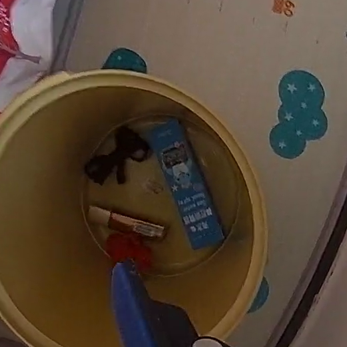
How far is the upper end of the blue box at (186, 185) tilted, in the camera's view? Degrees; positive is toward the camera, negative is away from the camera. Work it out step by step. Ends: upper (161, 122); lower (209, 247)
Axis, lower to upper (right, down, forward): (-0.37, -0.93, 0.00)
Result: 2
